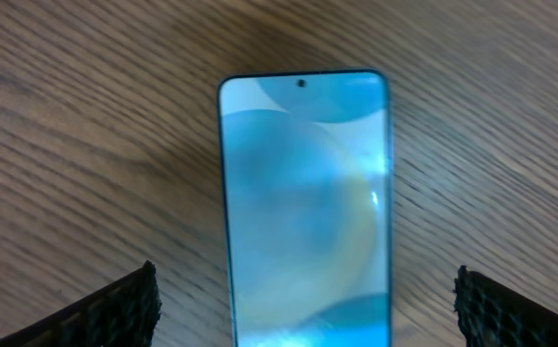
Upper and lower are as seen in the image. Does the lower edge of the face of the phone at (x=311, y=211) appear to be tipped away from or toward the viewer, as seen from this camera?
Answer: Away from the viewer.
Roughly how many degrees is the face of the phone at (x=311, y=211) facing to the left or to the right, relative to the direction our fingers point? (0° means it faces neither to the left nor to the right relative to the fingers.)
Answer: 2 degrees to the left.
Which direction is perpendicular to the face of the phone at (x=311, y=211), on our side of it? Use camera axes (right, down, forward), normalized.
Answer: (-0.12, 0.12, -0.99)
